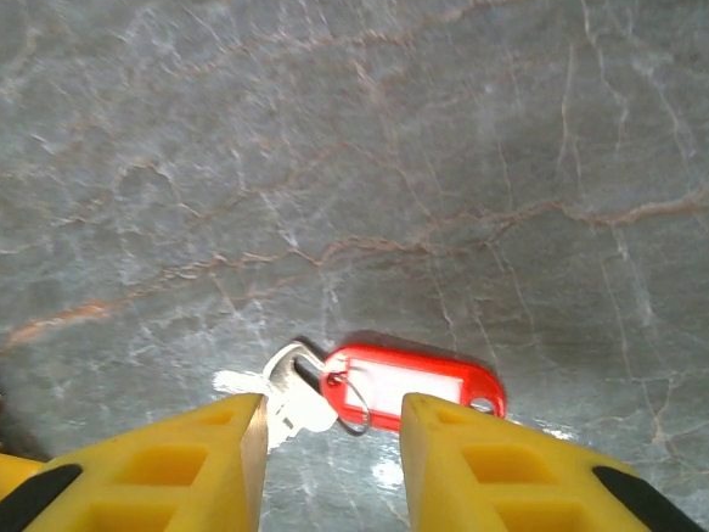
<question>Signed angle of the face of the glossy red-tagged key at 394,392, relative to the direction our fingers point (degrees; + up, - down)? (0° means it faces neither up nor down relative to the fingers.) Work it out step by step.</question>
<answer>Normal (right, down, forward): [-0.29, 0.08, -0.95]
Fingers: [-0.04, -0.49, 0.87]
Result: 25</answer>
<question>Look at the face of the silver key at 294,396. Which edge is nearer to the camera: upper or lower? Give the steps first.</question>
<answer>Normal (right, down, forward): [-0.30, 0.16, -0.94]
Result: Upper.</answer>
